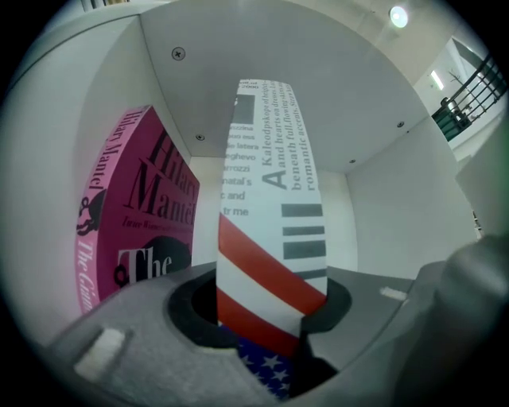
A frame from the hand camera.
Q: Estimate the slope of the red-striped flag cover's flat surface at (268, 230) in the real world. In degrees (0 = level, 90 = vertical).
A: 89°
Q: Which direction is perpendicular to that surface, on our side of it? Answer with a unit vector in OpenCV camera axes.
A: x=0.03, y=-0.26, z=-0.96
